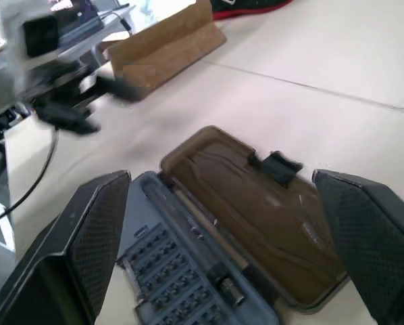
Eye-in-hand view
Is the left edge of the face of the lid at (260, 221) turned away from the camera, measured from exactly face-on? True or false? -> true
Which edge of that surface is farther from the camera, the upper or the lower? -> the upper edge
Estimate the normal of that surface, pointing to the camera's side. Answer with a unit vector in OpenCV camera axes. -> (-0.38, -0.56, -0.74)
